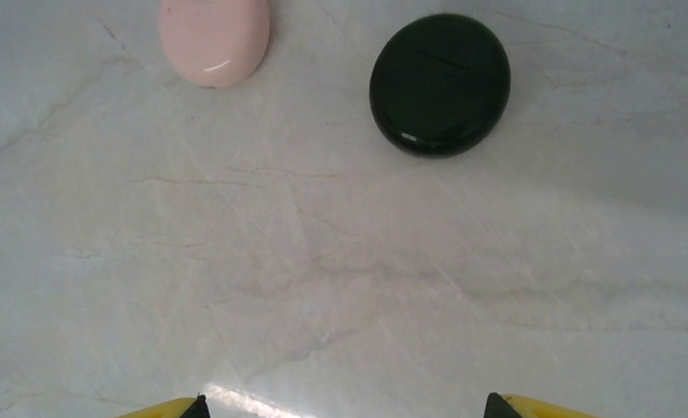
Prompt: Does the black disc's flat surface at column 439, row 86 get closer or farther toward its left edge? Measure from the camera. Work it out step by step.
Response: Normal (right, down, forward): [-0.34, 0.00, -0.94]
Result: farther

